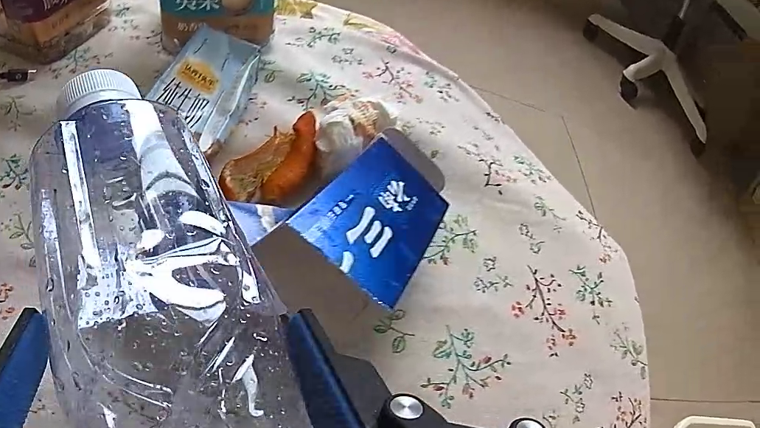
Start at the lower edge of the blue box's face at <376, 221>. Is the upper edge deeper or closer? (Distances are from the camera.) Deeper.
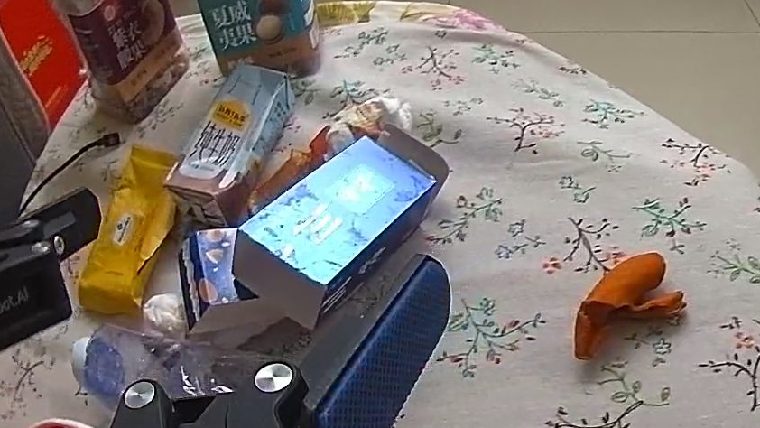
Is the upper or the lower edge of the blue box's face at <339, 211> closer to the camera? The lower edge.
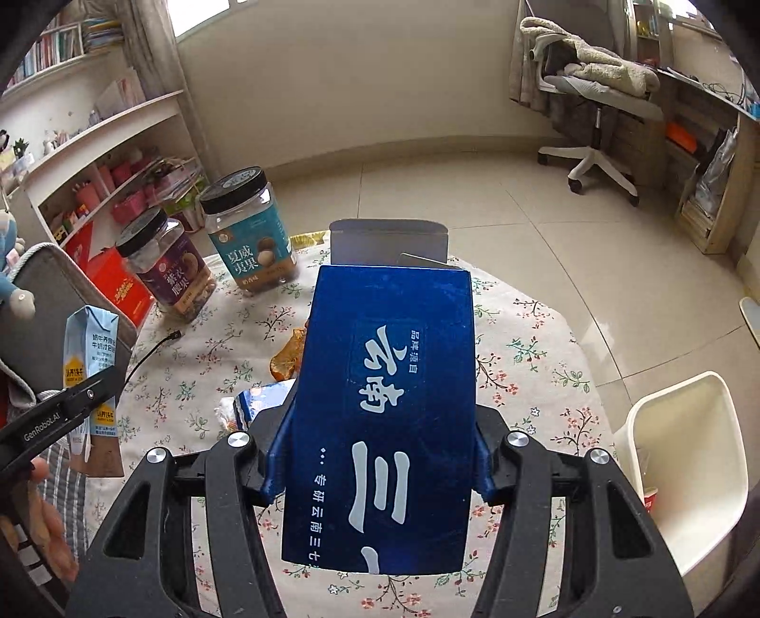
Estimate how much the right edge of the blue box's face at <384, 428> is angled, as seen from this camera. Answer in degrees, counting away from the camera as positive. -2
